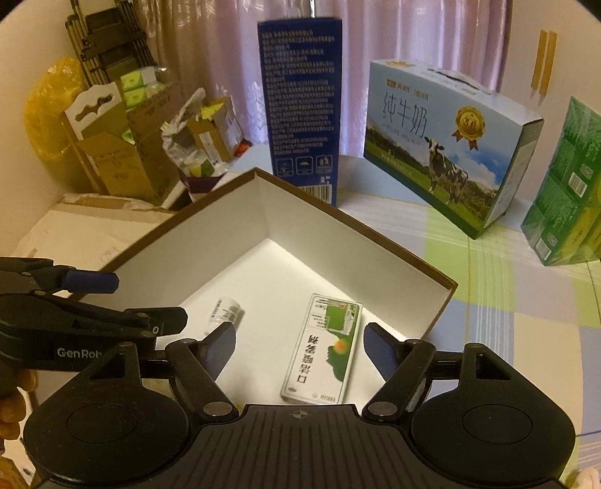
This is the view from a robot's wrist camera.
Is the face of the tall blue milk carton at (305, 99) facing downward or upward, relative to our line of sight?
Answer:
Down.
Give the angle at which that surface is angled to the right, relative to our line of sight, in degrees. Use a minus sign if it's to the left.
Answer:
6
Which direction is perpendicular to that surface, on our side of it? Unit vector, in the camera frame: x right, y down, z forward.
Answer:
(0.09, 0.74, -0.67)
